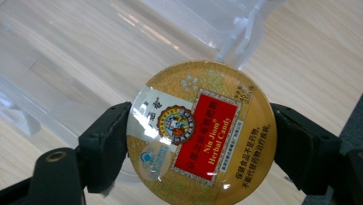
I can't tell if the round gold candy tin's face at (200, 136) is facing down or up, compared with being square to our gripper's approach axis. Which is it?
up
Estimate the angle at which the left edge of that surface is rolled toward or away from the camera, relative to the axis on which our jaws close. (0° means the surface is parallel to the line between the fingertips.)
3° away
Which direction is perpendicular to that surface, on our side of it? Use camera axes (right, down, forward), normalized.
[-0.05, -0.03, -1.00]
